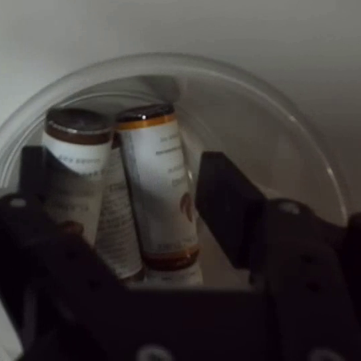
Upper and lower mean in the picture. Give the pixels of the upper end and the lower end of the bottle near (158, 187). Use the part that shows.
(143, 106) and (174, 274)
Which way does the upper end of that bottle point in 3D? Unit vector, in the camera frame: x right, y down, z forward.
[-0.16, -0.98, -0.12]
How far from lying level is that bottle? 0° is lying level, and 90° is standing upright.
7°
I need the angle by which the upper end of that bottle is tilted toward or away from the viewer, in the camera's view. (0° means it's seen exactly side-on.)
toward the viewer by 7°
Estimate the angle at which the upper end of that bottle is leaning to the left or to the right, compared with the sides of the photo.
to the left by 11°
